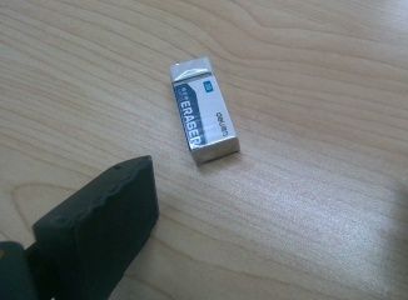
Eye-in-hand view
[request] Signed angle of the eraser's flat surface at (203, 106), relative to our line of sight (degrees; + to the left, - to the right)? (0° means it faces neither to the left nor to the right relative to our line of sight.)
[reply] 13
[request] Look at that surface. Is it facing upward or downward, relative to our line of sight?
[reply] up
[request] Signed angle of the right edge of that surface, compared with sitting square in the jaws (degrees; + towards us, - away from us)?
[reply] 1
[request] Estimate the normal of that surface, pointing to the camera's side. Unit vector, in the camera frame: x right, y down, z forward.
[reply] [-0.20, -0.44, -0.87]
